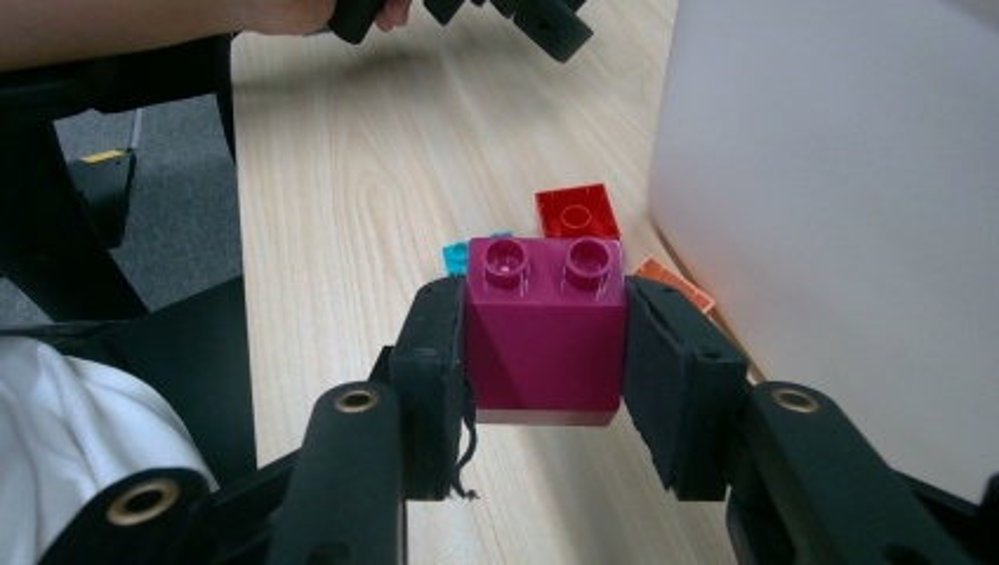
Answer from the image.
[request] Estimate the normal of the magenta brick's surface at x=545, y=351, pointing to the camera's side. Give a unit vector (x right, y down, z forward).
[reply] x=-0.06, y=0.28, z=-0.96
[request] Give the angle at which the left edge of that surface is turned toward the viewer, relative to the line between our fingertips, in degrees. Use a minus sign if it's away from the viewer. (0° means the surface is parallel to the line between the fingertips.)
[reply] -4
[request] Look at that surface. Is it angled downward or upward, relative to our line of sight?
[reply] down
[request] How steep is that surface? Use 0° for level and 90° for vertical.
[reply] 50 degrees
